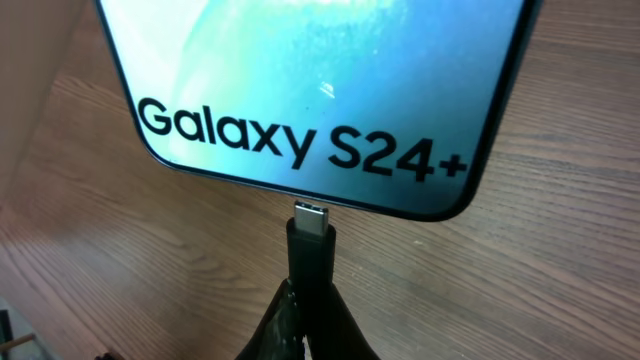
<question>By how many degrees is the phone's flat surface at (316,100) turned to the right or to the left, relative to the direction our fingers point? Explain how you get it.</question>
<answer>Normal (right, down, forward): (-0.27, 0.50, -0.82)
Fingers: (0.00, -0.42, 0.91)
Result: To the left by 16°.</answer>
